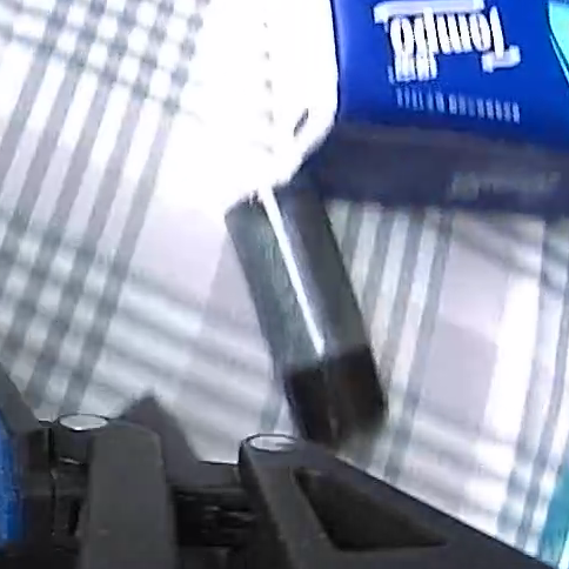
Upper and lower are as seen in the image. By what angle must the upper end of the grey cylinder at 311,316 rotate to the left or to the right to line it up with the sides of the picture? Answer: turn it 16° to the right
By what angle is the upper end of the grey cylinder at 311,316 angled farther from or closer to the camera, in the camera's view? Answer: 5° farther from the camera
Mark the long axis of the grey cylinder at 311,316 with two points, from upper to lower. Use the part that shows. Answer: 271,189 and 345,445
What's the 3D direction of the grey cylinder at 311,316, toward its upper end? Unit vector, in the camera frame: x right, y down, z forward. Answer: [-0.31, -0.94, 0.14]
